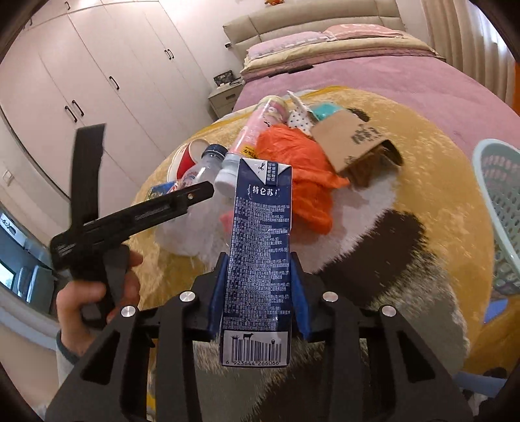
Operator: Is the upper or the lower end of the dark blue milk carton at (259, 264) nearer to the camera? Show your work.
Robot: Ends: upper (264, 159); lower (253, 368)
Axis, lower to upper (right, down, forward): [0.05, -0.91, 0.41]
Result: the lower end
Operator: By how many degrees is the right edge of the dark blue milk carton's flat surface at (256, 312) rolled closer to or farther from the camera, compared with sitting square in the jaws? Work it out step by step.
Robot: Normal (right, down, forward): [0.05, -0.47, -0.88]
Line between the fingertips: [1.00, 0.00, 0.00]
Result: 3 degrees farther from the camera
